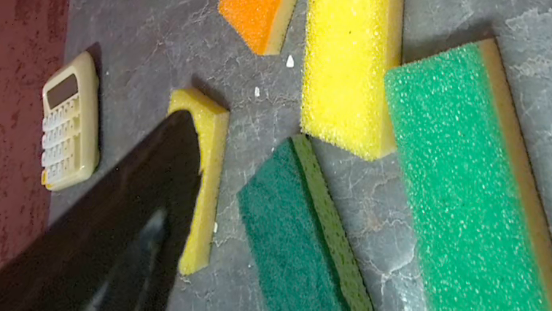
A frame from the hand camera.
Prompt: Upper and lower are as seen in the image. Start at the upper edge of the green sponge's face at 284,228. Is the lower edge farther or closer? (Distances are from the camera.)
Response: farther

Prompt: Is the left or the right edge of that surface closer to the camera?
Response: right

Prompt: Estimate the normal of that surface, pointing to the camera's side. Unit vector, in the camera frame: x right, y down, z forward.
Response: [-0.80, 0.16, -0.57]

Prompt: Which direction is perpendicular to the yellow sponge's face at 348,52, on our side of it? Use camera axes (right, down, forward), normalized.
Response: [-0.80, 0.18, -0.57]

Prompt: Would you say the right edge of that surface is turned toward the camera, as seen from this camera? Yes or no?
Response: yes

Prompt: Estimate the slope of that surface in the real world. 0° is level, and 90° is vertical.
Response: 0°

